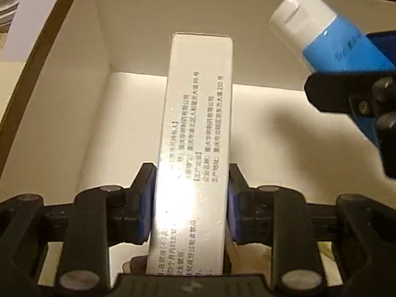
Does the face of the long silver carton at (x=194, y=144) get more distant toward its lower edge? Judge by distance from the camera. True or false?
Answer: False.
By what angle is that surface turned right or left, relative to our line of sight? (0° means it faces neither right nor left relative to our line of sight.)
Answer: Right by 2°.
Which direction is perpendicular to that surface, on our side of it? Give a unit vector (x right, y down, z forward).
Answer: x=0.05, y=-0.26, z=-0.96
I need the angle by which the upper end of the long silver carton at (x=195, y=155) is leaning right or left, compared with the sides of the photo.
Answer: Right by 3°.
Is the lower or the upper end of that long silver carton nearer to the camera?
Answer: Lower.
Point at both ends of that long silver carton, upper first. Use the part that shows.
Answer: (x=201, y=33) and (x=189, y=277)
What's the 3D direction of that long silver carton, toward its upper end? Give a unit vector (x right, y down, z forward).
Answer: x=0.04, y=-0.96, z=0.26
